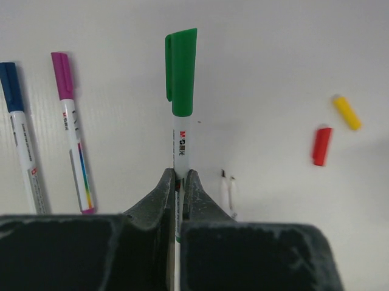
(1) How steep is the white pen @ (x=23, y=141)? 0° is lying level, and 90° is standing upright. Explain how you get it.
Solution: Ends: upper (x=7, y=62); lower (x=38, y=215)
Axis, lower to upper (right, down, forward): [-0.20, -0.98, 0.02]
Up: [0.22, -0.08, -0.97]
Result: 1 deg
